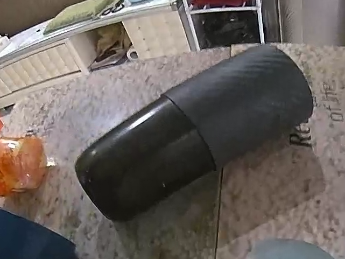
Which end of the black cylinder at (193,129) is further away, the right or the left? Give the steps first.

Ends: right (300,71); left (92,201)
Axis, left to right (right, down, forward): [0.82, -0.56, 0.13]
Result: the right end

